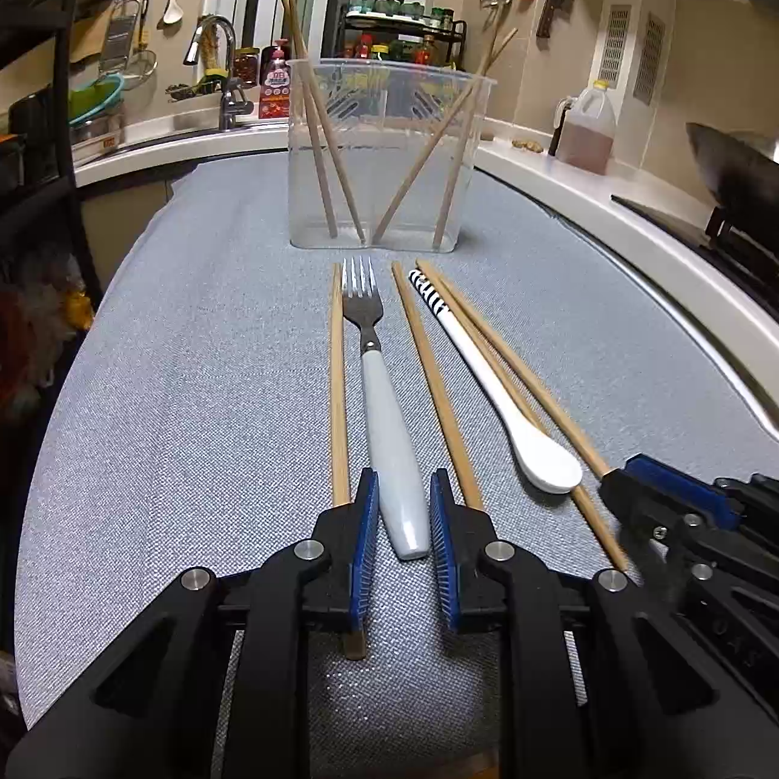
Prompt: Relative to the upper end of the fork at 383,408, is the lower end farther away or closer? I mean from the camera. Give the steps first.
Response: Ends: lower 414,558; upper 355,257
Axis, upper to lower (right, down, forward): [0.15, 0.67, -0.73]
Result: closer

